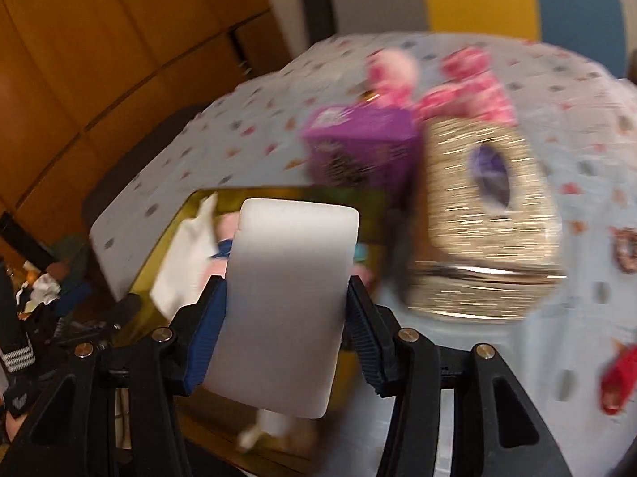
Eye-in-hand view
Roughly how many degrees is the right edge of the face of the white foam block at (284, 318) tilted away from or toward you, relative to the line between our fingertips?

10° toward

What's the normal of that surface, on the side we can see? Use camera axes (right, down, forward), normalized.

(-0.05, -0.16, -0.99)

